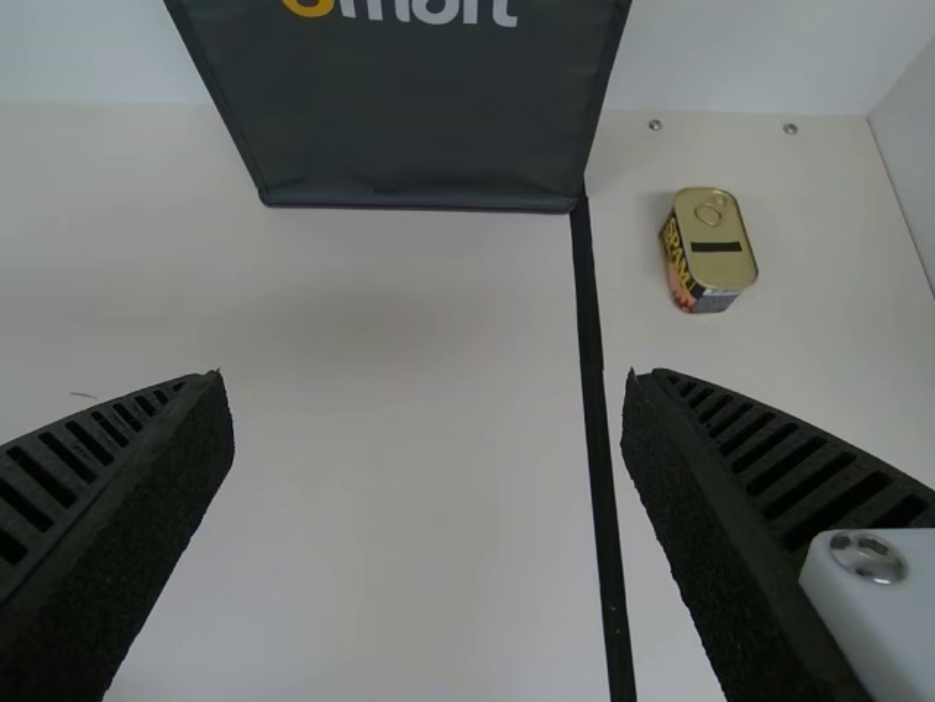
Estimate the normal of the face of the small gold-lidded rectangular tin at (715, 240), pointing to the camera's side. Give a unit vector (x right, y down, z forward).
(0.00, -0.42, -0.91)
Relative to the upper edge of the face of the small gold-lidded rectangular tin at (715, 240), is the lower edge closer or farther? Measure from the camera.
Closer
